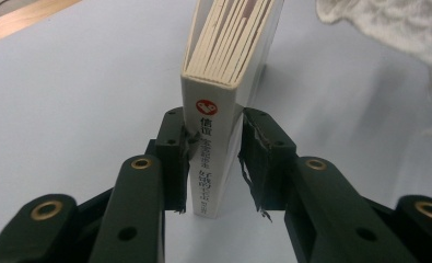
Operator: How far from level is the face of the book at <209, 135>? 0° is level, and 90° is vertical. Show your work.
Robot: Normal (right, down, forward): x=-0.16, y=0.71, z=-0.69
Up: x=0.05, y=-0.57, z=-0.82
Result: 81 degrees.
